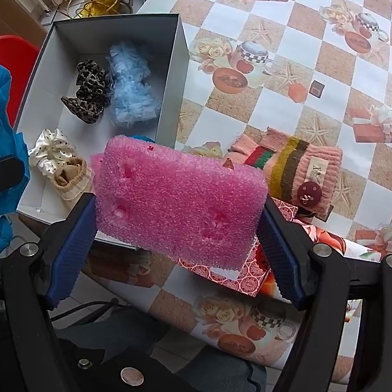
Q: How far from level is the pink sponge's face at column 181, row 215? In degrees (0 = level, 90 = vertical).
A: 18 deg
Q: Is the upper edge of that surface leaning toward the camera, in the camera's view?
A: yep
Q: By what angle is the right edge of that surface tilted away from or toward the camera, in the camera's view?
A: 8 deg toward the camera
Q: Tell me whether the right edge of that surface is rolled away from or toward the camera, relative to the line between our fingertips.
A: toward the camera
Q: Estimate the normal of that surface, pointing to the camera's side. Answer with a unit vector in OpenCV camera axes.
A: x=-0.07, y=0.28, z=-0.96
